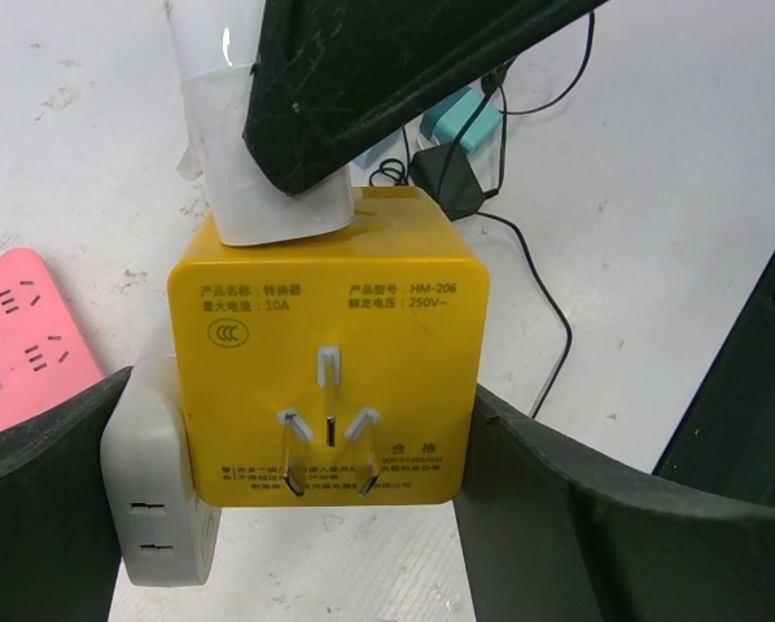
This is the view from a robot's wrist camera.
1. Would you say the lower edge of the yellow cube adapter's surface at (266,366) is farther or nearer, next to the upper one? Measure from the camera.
farther
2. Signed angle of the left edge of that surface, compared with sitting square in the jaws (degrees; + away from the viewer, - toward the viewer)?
-3
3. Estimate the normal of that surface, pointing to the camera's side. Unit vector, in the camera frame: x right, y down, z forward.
[0.16, 0.42, -0.89]
